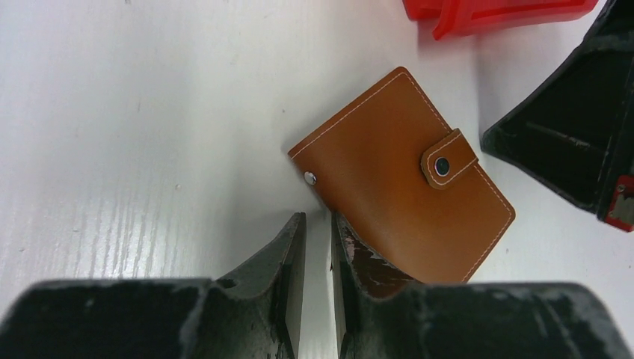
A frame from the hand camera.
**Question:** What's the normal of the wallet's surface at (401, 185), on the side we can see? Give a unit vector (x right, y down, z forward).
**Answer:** (0.22, -0.10, -0.97)

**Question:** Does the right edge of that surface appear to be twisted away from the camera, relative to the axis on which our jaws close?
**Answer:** Yes.

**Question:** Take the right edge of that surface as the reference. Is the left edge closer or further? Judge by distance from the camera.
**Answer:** Closer.

